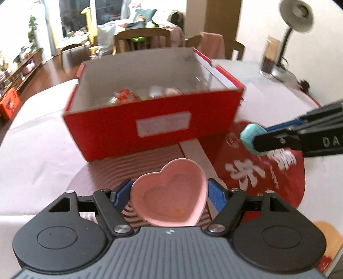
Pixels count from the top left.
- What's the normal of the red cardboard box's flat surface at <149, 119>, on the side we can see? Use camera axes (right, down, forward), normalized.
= [0.29, 0.77, -0.57]
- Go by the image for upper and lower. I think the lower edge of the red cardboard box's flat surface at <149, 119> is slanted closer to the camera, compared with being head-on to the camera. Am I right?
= no
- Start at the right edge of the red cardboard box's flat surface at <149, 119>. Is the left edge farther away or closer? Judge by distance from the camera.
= closer
